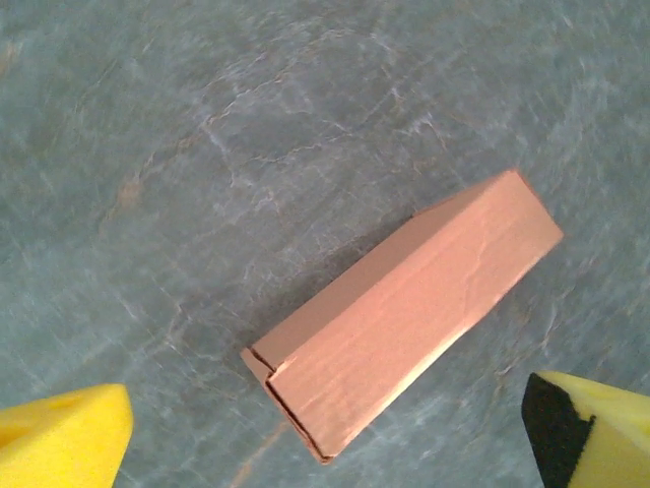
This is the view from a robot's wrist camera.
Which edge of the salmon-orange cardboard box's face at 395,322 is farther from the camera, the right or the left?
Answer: the right edge
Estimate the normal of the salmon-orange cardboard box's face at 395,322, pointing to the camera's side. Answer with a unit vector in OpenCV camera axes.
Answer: x=0.25, y=-0.15, z=-0.96
